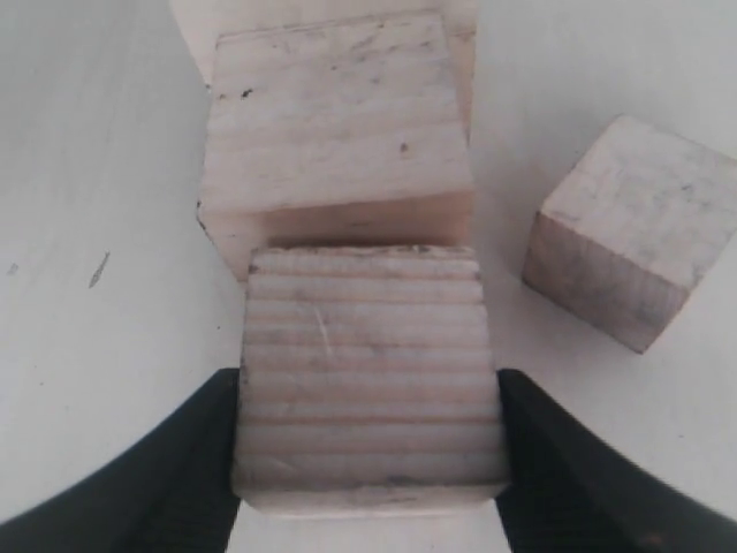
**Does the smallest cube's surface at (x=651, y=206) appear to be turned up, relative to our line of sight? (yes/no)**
Yes

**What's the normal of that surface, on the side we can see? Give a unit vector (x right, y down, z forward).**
[-0.15, -0.47, -0.87]

